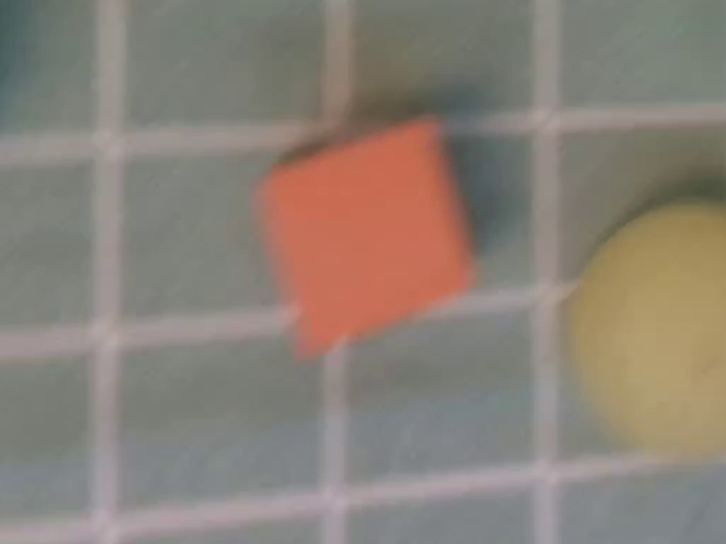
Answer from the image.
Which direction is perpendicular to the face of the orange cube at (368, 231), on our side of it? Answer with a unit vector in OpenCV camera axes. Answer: (0.02, 0.17, -0.99)
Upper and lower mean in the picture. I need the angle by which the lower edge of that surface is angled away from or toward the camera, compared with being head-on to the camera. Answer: 8 degrees away from the camera.
